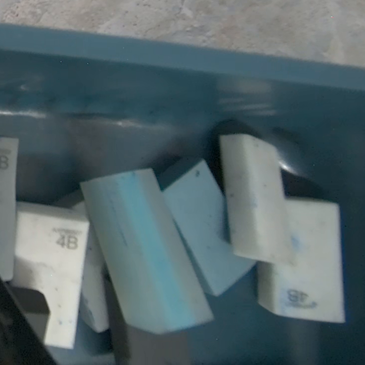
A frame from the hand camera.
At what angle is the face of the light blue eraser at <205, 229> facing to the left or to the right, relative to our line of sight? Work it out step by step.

Normal (right, down, forward): (0.71, 0.16, -0.69)
Result: to the right by 48°

